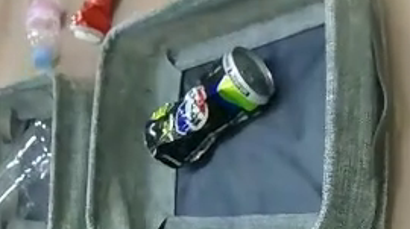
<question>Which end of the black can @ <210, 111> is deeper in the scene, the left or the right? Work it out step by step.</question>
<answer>Ends: left <154, 156>; right <266, 65>
Axis, right to left (right, down, forward): x=-0.68, y=0.56, z=0.48
Result: Left.</answer>
